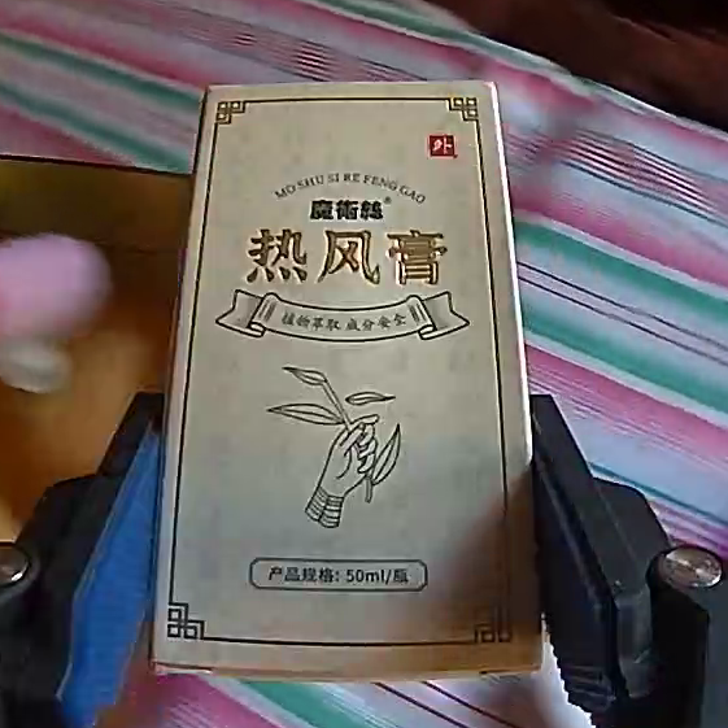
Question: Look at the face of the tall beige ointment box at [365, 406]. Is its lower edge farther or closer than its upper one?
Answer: closer

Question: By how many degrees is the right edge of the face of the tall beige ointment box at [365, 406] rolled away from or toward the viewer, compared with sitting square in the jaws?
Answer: toward the viewer by 4 deg

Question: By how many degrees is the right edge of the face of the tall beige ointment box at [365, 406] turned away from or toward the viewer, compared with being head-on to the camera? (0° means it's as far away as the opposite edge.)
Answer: toward the viewer by 2 deg

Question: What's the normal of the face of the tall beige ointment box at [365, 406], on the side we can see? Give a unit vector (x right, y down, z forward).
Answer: (-0.03, -0.33, -0.94)

